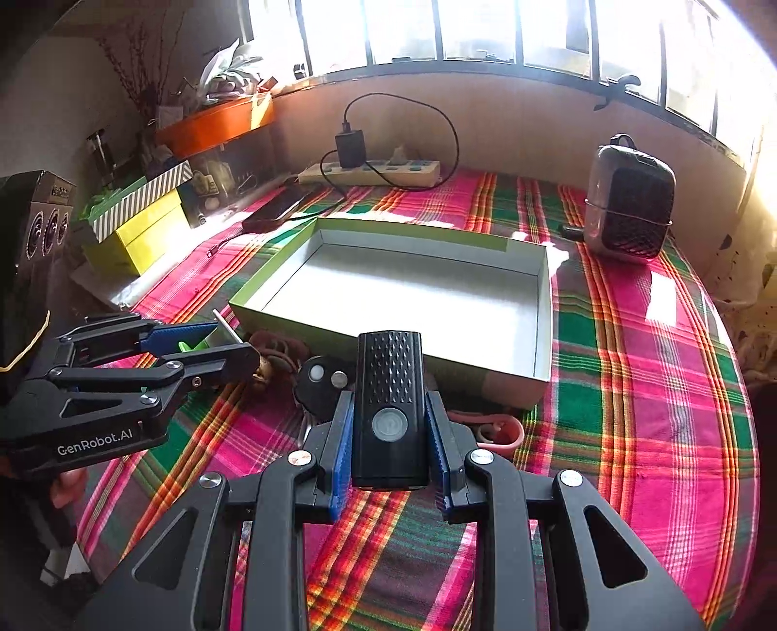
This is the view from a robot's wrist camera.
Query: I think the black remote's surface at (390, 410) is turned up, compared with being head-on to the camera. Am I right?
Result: yep
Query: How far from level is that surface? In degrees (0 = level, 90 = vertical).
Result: 10 degrees
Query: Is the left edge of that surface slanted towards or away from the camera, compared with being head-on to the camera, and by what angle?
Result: 2 degrees away from the camera
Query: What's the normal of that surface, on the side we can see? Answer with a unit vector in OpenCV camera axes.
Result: [-0.04, -0.58, -0.81]
